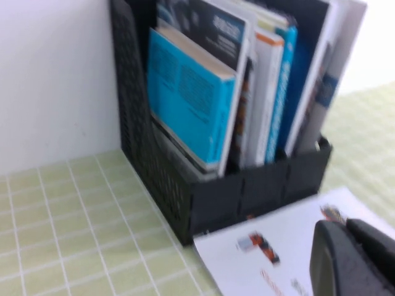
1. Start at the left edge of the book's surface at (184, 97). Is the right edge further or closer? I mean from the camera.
closer
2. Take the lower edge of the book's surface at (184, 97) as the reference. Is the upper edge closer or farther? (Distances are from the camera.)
closer
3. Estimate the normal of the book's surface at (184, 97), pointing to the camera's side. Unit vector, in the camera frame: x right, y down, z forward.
x=-0.85, y=0.17, z=-0.49
